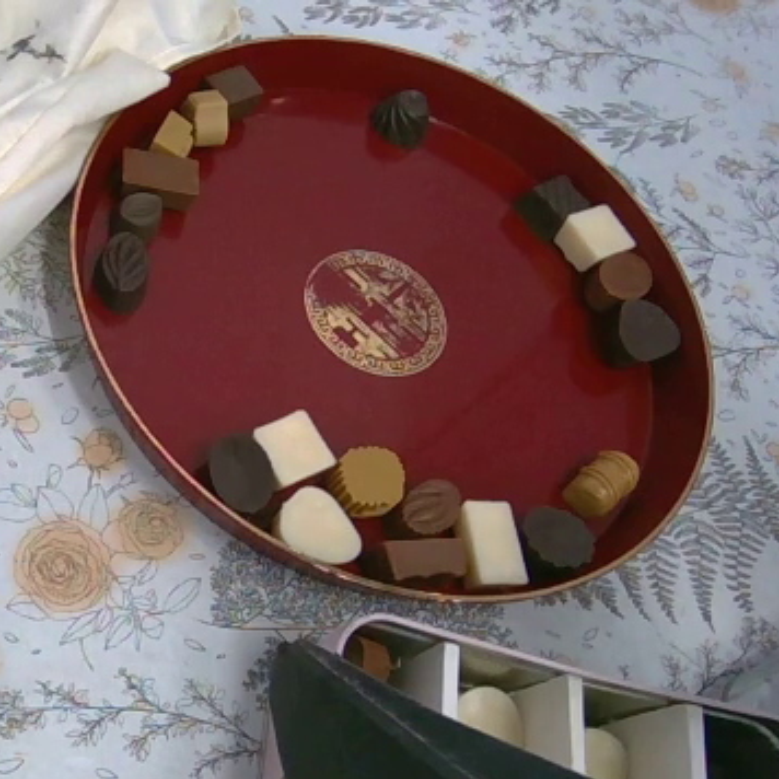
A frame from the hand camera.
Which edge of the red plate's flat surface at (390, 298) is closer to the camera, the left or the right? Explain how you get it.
Normal (right, down, forward): (0.45, -0.50, -0.74)
Result: Left.
